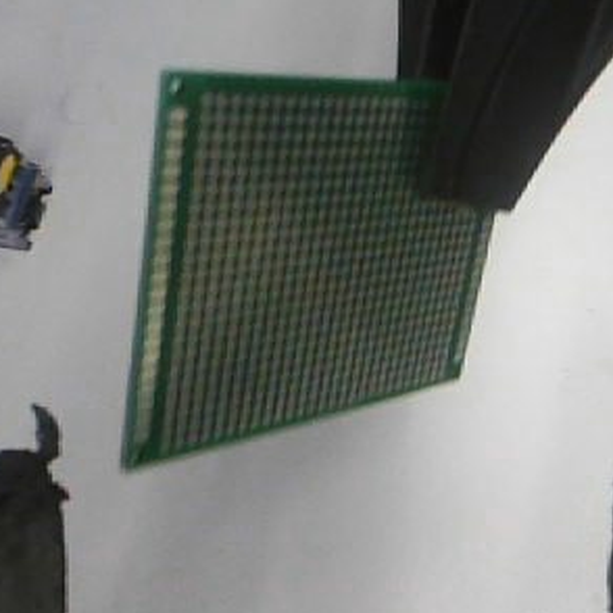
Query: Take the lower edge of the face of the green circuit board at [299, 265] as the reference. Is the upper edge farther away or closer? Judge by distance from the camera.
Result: closer
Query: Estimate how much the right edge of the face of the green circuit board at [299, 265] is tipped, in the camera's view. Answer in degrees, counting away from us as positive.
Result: 45
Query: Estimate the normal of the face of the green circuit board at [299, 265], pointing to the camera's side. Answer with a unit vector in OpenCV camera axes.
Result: x=0.67, y=0.34, z=-0.66
